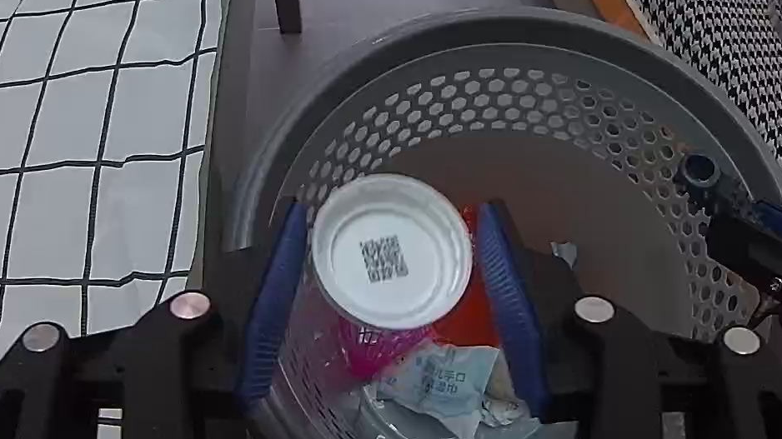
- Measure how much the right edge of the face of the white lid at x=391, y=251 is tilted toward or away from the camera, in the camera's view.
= Away by 2°
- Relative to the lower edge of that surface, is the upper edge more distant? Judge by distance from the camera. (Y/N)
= Y
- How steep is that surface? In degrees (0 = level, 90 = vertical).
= 3°
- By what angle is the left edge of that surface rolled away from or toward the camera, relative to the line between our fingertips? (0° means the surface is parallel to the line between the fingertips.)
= Toward by 1°
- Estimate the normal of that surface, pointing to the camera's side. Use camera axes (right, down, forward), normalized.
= x=0.03, y=-0.36, z=-0.93
